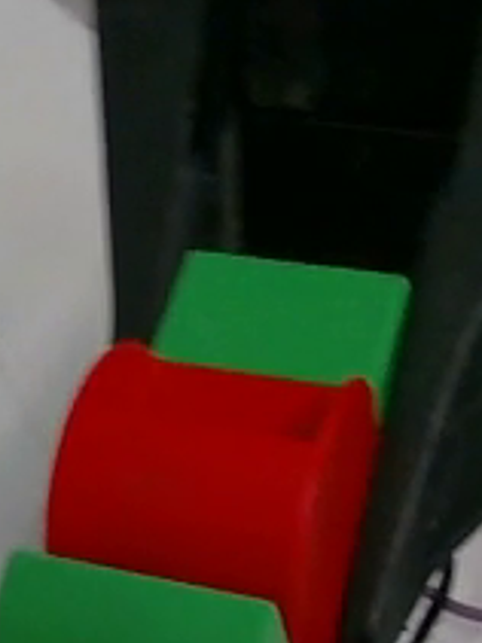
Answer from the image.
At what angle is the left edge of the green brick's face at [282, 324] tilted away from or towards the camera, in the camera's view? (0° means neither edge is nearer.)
6 deg away
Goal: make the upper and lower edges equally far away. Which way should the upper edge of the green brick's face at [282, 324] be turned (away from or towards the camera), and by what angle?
Turn it 37 deg towards the camera
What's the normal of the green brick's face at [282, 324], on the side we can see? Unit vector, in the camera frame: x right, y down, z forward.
(-0.11, -0.60, -0.79)
